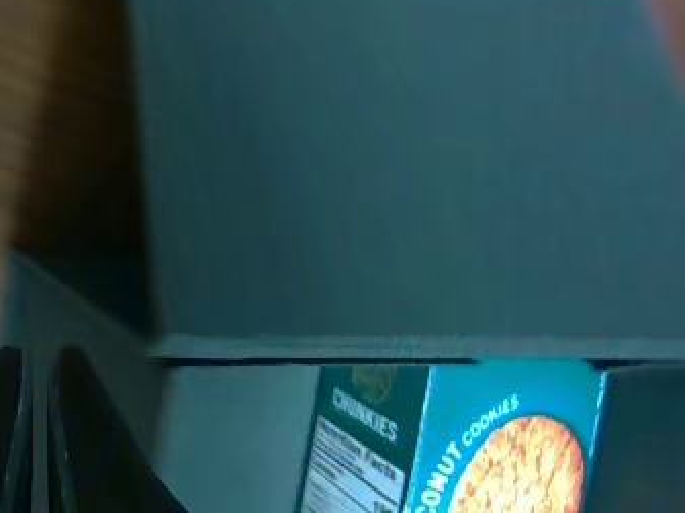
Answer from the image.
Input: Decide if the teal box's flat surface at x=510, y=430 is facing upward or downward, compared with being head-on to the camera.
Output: Down.
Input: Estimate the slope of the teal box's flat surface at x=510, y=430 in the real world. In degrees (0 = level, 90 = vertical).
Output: 4°.
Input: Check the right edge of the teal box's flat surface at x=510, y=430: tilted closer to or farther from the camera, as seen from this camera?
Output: Farther.
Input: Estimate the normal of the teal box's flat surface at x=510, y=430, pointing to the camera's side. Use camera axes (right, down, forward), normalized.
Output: [0.65, 0.21, -0.73]
